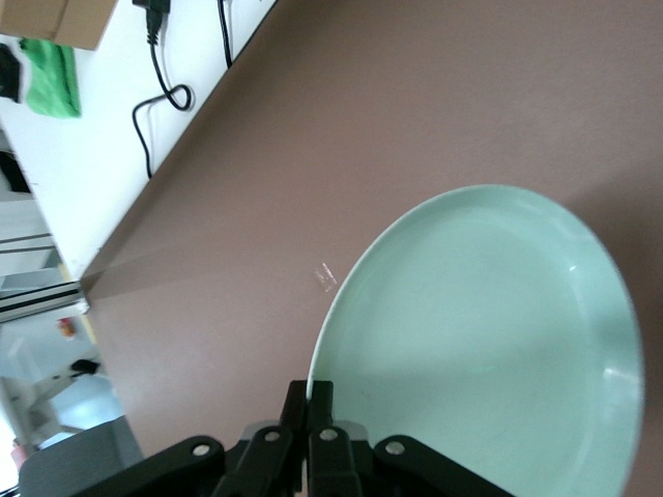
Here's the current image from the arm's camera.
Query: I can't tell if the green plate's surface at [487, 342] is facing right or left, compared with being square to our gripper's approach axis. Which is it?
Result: right
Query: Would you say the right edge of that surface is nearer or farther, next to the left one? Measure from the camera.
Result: farther
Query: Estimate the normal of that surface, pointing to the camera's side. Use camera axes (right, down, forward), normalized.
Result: (0.26, -0.01, -0.97)
